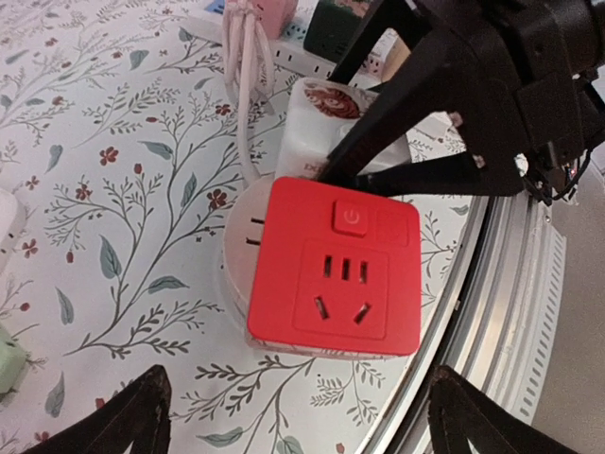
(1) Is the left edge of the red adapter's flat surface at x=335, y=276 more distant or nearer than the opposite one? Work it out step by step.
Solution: Normal (right, down, forward): (0.21, -0.38, -0.90)
Result: nearer
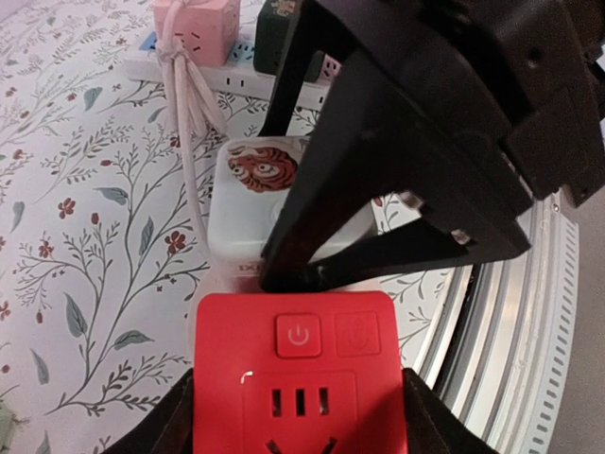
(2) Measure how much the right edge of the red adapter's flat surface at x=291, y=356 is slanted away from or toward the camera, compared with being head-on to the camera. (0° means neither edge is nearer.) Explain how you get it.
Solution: Normal (right, down, forward): (0.08, -0.44, -0.89)
Result: 3 degrees away
